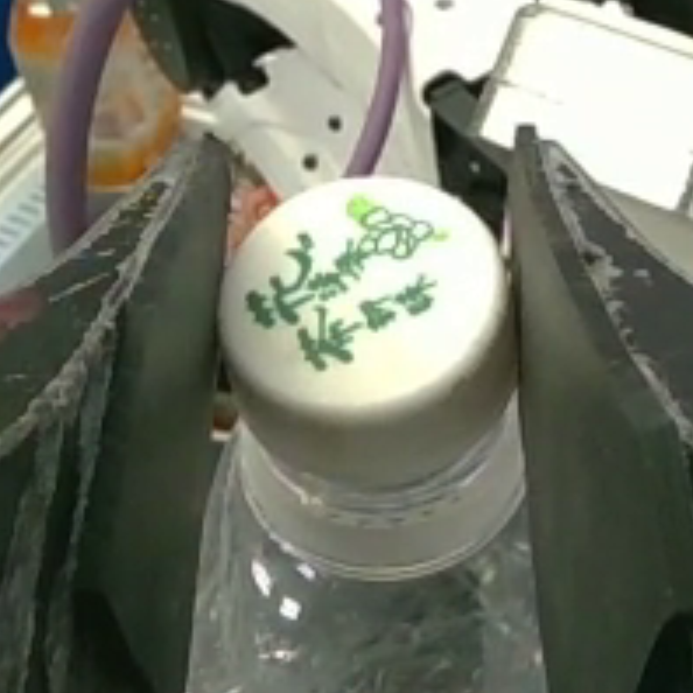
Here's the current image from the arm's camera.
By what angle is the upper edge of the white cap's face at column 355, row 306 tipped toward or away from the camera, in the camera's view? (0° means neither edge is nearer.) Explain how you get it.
Normal (right, down, forward): (-0.09, -0.51, -0.86)
Result: Away by 32°.
